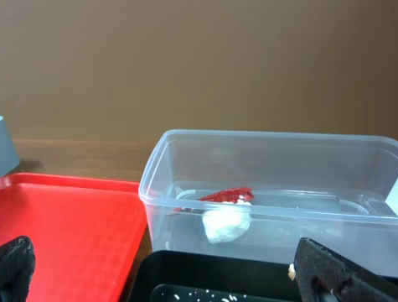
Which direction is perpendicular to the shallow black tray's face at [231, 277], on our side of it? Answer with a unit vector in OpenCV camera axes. x=-0.06, y=0.38, z=-0.92
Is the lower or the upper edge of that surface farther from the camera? lower
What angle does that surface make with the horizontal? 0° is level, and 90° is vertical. 86 deg
